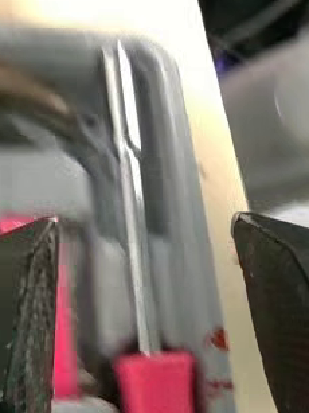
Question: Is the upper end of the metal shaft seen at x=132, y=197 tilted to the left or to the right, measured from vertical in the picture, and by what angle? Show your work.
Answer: Ends: upper x=117, y=43; lower x=148, y=353
Result: 6° left

